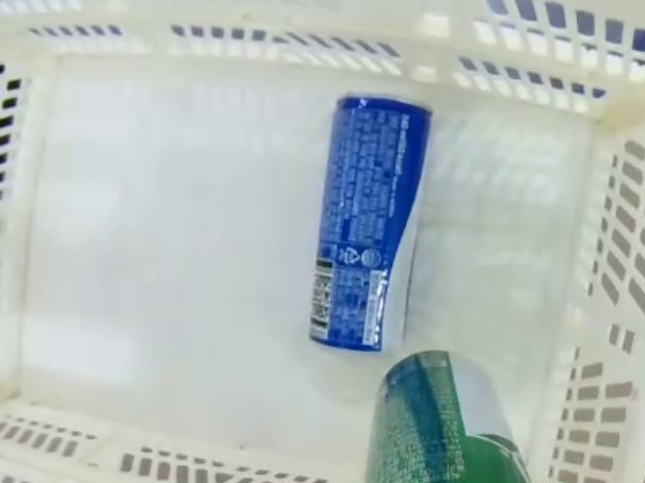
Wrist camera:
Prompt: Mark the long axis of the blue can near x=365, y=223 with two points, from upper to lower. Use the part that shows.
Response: x=387, y=98 and x=344, y=349

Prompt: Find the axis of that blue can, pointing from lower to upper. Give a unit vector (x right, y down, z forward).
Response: (0.16, -0.99, 0.02)

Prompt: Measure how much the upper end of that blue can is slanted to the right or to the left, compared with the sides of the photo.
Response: Right by 10°

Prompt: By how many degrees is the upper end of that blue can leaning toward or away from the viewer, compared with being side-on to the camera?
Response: Away by 4°

